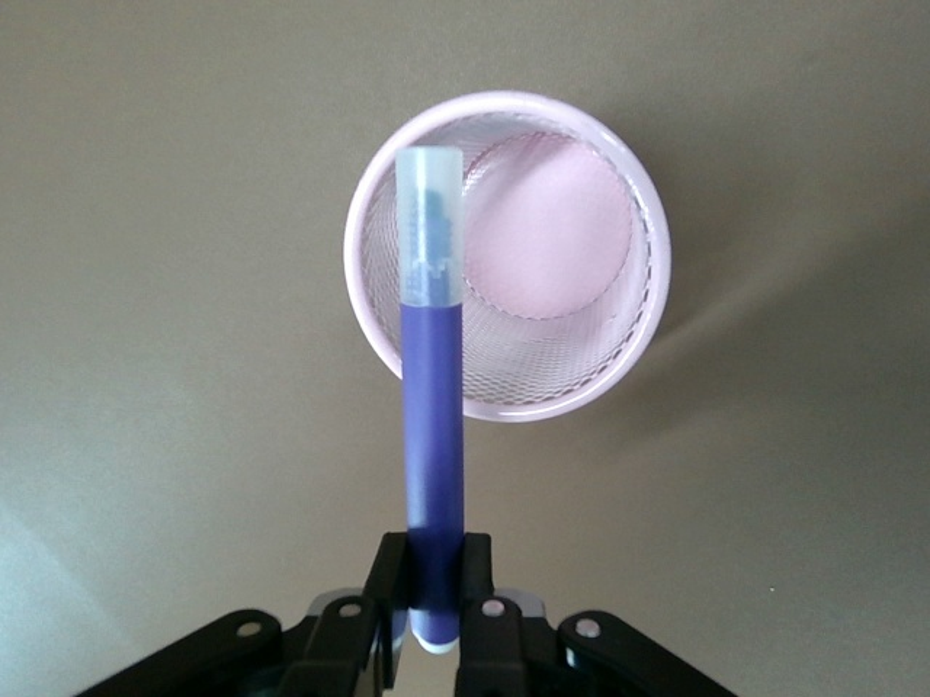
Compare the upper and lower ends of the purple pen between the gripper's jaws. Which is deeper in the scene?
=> the lower end
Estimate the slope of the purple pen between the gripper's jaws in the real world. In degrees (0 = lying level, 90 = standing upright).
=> 8°
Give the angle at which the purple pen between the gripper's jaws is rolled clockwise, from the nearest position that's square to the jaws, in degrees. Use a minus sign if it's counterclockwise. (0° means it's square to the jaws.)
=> 0
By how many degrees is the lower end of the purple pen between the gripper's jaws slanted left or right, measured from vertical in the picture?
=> right by 1°
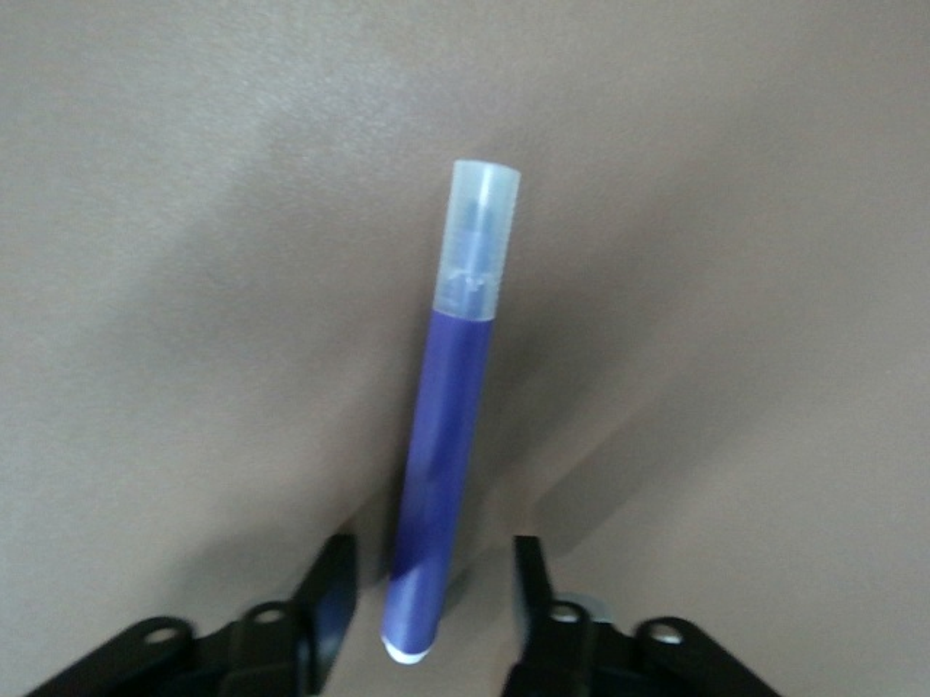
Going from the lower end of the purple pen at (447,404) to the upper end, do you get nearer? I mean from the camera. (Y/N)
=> Y
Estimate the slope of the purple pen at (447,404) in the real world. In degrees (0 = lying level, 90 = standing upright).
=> 2°
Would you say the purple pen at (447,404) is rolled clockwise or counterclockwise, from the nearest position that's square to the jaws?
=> clockwise
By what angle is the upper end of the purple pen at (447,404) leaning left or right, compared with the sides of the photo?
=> right by 10°
